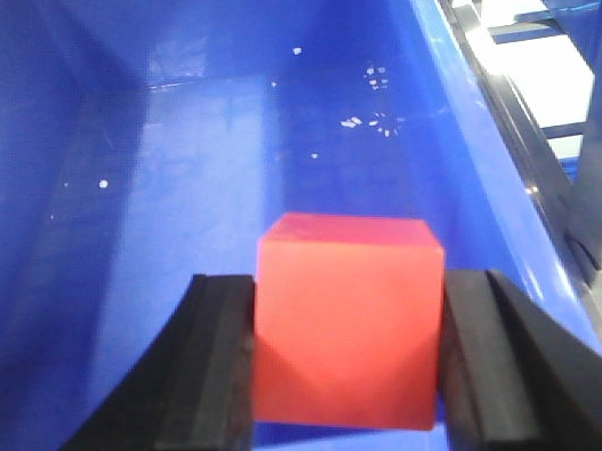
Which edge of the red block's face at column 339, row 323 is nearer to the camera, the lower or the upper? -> The upper edge
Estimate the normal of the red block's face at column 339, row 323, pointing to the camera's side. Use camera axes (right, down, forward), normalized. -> [-0.11, 0.27, -0.96]
